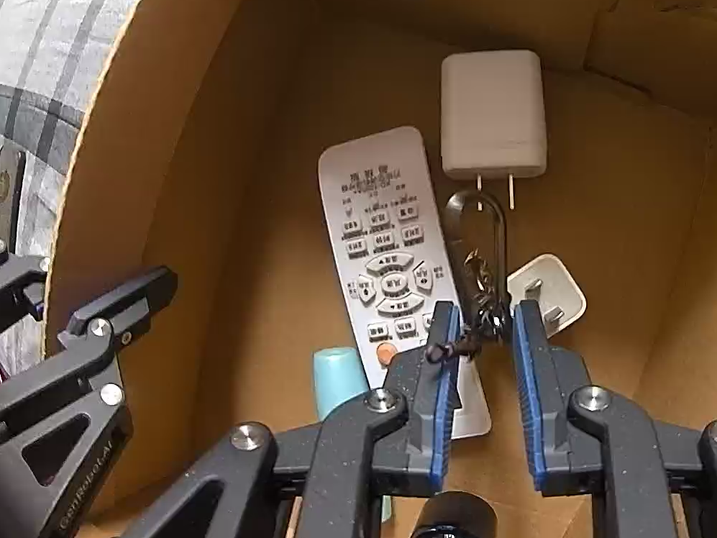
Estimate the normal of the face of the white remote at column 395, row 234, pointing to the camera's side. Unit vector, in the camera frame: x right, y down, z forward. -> (-0.33, 0.09, -0.94)
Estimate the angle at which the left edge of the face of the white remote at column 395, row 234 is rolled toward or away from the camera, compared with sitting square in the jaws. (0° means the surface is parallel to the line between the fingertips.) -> 3 degrees away from the camera
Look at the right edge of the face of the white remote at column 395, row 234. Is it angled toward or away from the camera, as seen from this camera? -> toward the camera
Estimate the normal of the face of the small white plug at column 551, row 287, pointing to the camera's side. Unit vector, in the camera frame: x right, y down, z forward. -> (-0.39, 0.03, -0.92)
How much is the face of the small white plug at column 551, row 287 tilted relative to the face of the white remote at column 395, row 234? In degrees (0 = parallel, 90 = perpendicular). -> 5 degrees
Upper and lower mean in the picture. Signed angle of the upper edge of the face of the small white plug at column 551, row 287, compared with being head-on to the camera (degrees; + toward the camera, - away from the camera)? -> 4
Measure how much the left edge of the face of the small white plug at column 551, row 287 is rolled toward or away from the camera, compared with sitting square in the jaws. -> 7 degrees away from the camera
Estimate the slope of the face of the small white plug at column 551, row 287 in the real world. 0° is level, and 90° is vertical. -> 2 degrees
